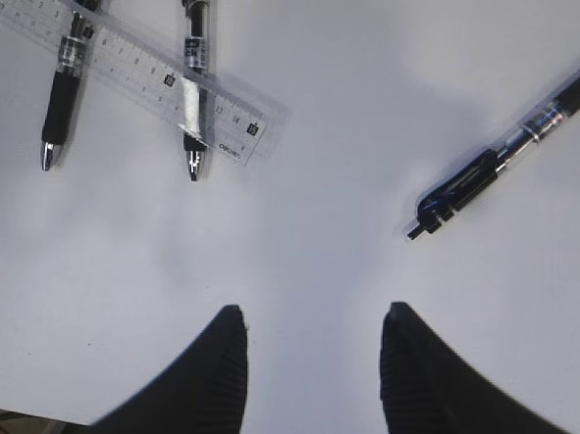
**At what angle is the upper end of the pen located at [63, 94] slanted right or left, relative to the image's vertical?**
Right by 13°.

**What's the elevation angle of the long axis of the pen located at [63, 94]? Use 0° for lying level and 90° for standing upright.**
0°.

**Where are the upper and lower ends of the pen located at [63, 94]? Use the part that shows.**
[82, 14] and [46, 171]

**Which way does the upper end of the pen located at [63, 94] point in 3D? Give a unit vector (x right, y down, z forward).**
[0.29, -0.95, -0.15]

